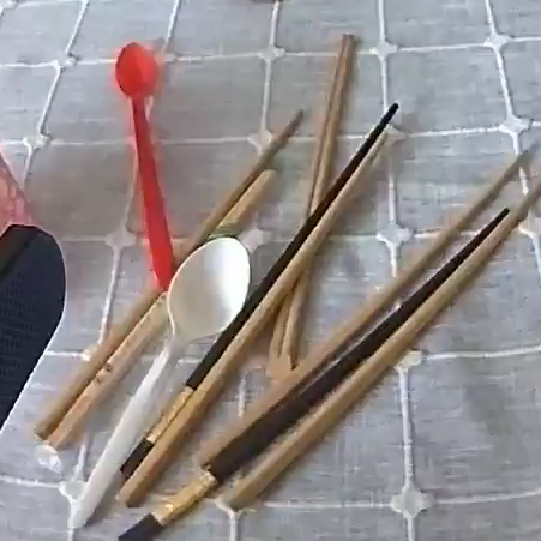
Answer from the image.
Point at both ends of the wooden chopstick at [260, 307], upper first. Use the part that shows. [399, 108] and [119, 499]
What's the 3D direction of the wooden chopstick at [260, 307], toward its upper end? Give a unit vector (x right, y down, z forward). (0.54, -0.76, 0.36)
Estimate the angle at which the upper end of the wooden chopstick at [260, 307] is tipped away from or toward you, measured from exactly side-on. 21 deg away
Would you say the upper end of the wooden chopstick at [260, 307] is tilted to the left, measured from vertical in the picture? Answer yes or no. No
